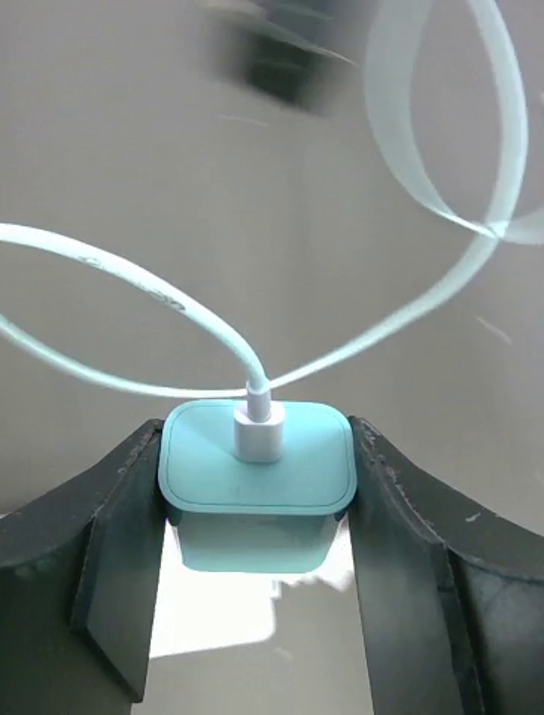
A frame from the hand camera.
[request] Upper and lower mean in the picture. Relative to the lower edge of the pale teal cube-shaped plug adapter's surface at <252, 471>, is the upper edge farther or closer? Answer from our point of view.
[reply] Farther
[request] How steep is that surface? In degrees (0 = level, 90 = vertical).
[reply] 26°
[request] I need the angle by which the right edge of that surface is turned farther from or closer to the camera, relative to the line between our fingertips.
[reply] Farther from the camera by 2°
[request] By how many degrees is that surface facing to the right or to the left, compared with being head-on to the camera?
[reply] To the right by 1°
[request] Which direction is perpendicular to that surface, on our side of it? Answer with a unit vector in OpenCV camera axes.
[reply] (0.04, -0.56, -0.82)
